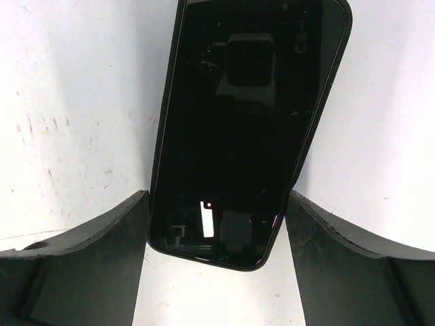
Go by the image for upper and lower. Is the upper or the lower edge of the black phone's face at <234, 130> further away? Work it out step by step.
Normal (right, down, forward): [-0.08, 0.31, -0.95]
Result: the lower edge
